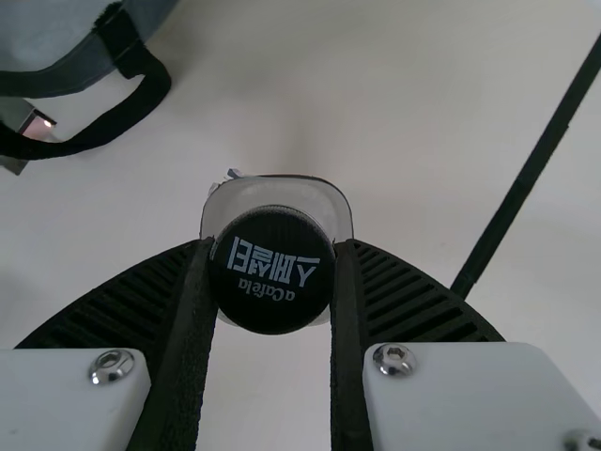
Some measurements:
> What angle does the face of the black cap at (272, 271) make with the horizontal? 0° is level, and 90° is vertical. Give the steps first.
Normal (right, down, forward): (0.00, 0.09, -1.00)
Up: (0.05, -0.06, -1.00)
Result: 9°
